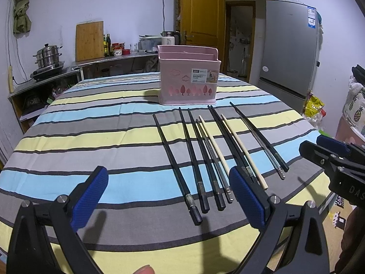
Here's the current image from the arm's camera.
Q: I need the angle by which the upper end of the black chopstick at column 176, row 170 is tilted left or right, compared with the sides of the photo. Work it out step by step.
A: Ends: upper column 153, row 114; lower column 199, row 224
Result: 23° left
